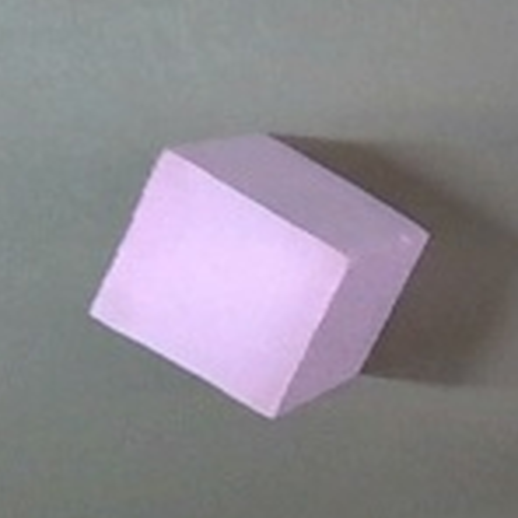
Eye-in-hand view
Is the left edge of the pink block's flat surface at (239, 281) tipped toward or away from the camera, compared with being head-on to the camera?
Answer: away from the camera
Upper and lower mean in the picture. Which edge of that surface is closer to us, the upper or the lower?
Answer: the upper edge
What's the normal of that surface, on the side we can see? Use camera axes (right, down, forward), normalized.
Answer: (-0.51, 0.15, -0.85)
